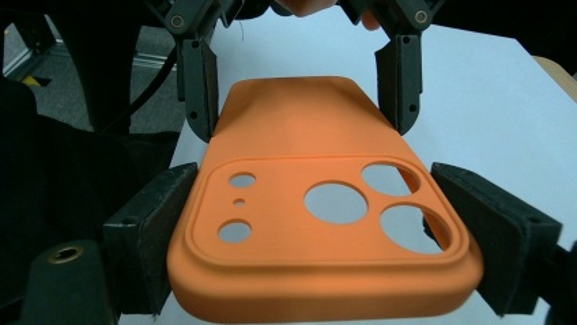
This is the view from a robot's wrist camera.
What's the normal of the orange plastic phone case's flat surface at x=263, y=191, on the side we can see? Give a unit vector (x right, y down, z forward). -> [0.01, -0.81, -0.58]
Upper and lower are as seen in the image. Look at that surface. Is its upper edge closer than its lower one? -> no
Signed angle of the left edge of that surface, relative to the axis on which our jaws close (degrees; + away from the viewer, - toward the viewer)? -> 0
